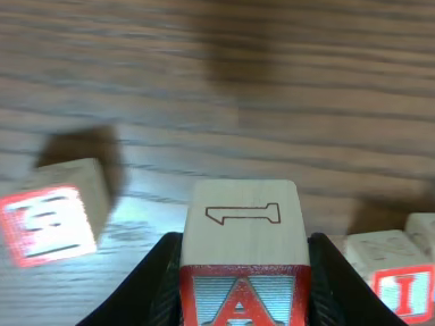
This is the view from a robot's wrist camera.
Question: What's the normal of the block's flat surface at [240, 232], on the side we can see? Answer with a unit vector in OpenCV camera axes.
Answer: x=-0.06, y=-0.83, z=-0.55

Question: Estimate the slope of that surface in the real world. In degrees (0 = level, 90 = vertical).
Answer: 76 deg.

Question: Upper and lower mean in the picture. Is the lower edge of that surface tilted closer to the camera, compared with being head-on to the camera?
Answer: Yep.

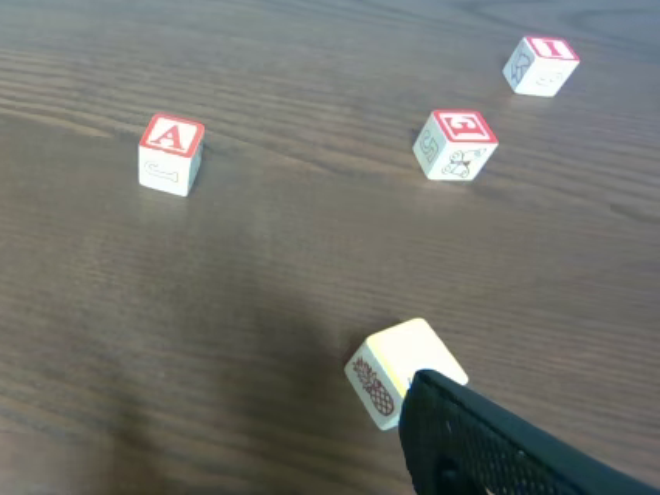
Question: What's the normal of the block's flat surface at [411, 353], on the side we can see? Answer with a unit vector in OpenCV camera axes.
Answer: x=0.26, y=-0.58, z=-0.77

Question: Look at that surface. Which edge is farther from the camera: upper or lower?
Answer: Upper.

